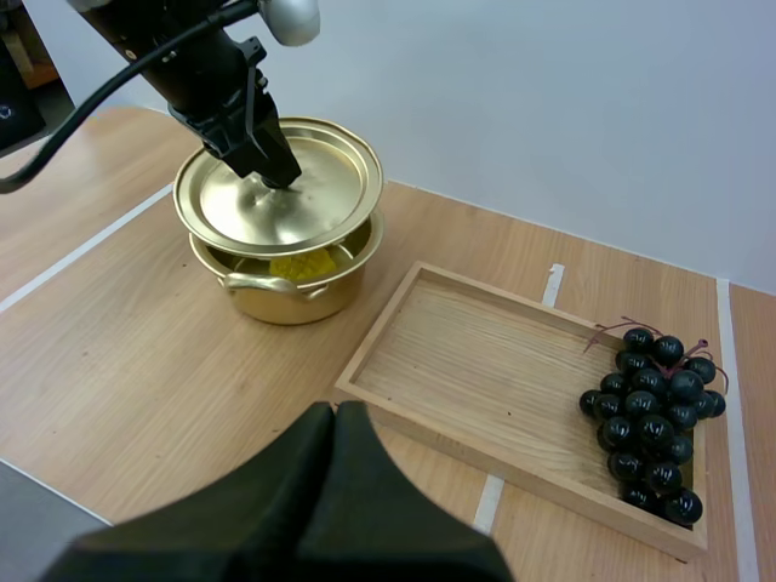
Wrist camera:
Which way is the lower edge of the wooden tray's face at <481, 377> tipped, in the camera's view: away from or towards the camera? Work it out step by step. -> Normal (right, down, forward): x=0.05, y=-0.70, z=-0.72
Result: towards
